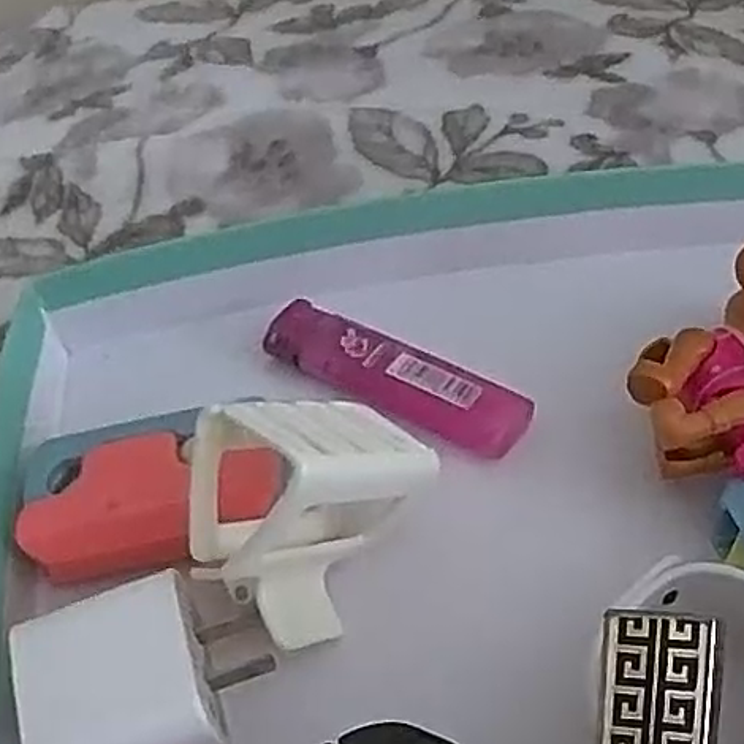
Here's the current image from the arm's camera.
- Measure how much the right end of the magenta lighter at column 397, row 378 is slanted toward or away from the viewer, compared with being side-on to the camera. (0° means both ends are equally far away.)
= toward by 28 degrees
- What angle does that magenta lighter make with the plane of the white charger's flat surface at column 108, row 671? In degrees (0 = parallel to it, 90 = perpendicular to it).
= 2 degrees
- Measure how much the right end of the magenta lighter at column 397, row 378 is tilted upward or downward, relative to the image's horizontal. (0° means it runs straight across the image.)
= down by 25 degrees
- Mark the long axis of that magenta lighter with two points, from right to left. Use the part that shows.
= column 524, row 439 and column 270, row 319
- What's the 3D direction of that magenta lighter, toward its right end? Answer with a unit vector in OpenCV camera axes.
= (0.79, 0.38, -0.49)
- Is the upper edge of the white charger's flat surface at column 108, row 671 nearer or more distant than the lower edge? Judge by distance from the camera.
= more distant
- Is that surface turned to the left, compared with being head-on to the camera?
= yes
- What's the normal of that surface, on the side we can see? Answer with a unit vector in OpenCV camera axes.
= (-0.11, -0.64, -0.76)
